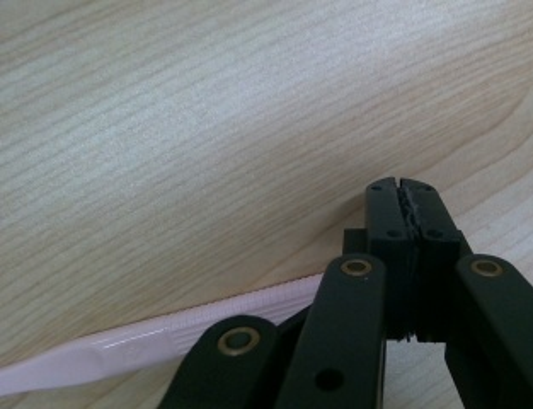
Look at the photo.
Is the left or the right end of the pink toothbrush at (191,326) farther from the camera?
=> The left end
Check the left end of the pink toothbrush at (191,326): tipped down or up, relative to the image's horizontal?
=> Down
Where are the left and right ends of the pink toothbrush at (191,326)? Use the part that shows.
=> (0,390) and (321,283)
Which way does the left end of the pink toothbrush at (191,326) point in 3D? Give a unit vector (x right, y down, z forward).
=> (-0.95, 0.29, 0.10)
